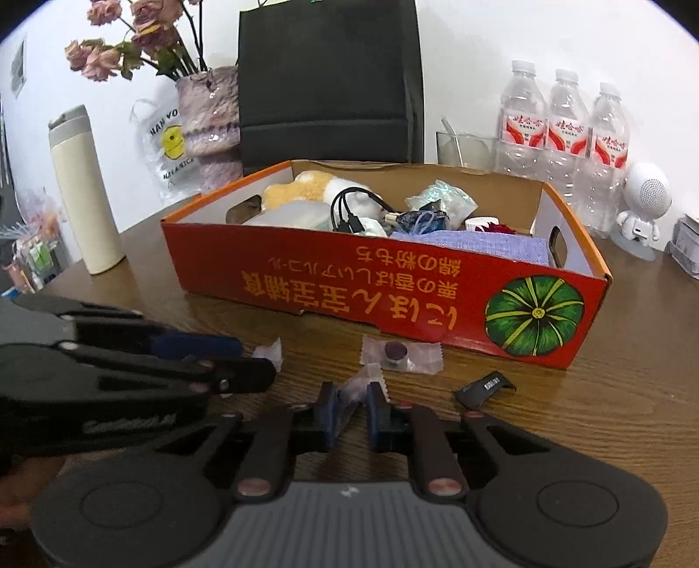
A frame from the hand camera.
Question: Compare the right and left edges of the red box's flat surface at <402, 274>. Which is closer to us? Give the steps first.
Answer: Normal (right, down, forward): x=-0.36, y=0.53, z=-0.76
Result: right

